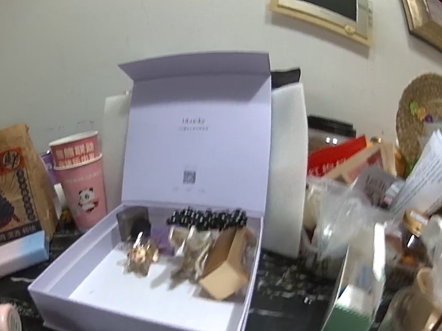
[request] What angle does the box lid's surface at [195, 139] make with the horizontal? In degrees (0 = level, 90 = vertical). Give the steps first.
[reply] Normal (right, down, forward): x=-0.18, y=-0.19, z=-0.96
Up: x=0.01, y=-0.97, z=-0.25
Result: 65 degrees
